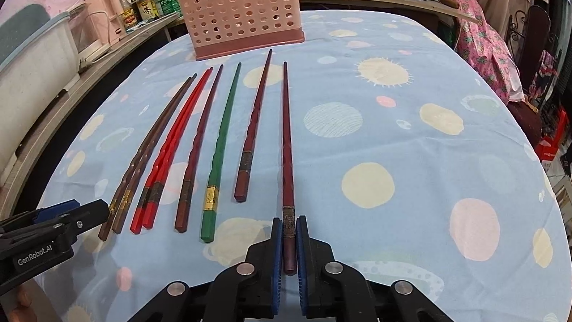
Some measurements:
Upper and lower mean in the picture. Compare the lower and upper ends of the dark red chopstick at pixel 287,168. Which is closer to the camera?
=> the lower end
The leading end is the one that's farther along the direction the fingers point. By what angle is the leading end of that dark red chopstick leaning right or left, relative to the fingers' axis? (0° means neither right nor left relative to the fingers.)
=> left by 2°
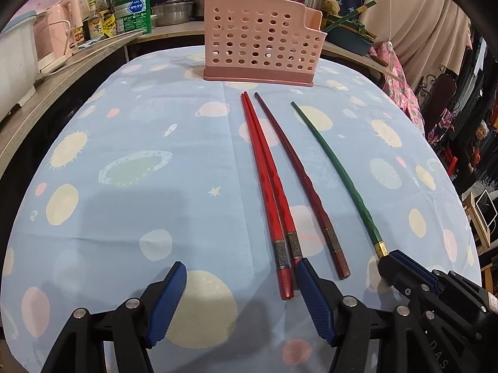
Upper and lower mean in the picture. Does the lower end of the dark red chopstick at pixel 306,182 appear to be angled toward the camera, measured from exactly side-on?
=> yes
